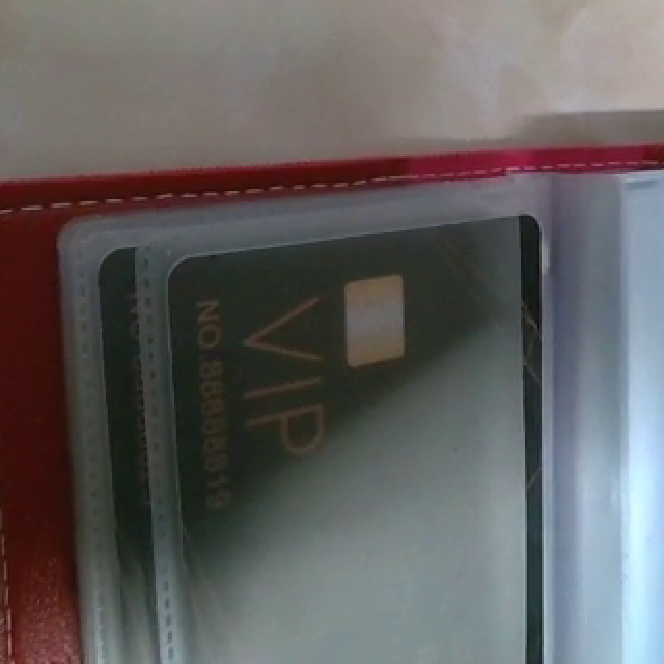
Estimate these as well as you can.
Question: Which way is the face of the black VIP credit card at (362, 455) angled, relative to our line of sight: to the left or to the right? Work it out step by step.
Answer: Normal (right, down, forward): [0.44, 0.26, -0.86]
Result: right

